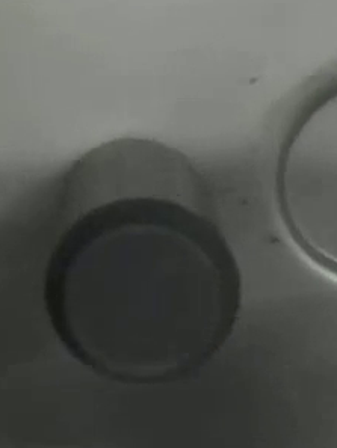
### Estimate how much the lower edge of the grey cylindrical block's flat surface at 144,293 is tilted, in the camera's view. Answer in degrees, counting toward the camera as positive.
-14

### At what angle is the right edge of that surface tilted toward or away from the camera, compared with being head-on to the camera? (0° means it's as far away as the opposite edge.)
4° away

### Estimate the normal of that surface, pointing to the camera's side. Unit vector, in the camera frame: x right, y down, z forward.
[0.08, 0.19, -0.98]

